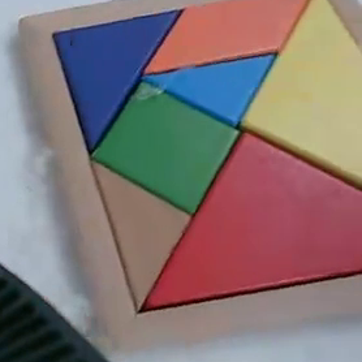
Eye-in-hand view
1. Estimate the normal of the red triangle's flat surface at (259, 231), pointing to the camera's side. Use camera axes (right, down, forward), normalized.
[0.21, -0.36, -0.91]
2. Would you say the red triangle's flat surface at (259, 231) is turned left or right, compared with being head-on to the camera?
right
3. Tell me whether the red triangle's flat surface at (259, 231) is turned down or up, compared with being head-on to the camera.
up
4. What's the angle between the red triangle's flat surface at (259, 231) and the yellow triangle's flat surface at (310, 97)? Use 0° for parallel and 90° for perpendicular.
2°
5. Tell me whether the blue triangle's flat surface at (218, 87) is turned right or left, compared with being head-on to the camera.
right
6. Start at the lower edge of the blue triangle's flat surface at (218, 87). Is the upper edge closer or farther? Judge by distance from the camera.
farther
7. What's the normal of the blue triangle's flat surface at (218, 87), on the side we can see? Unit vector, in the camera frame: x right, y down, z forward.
[0.22, -0.42, -0.88]
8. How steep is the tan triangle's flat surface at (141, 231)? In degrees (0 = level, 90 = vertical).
2°
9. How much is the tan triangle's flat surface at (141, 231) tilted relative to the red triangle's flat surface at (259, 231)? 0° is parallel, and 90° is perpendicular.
0°
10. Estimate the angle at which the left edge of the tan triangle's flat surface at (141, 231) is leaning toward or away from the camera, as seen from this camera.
9° toward
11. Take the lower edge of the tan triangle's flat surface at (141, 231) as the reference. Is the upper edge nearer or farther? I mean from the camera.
farther
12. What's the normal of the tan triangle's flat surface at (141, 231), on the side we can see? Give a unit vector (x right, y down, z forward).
[0.20, -0.36, -0.91]
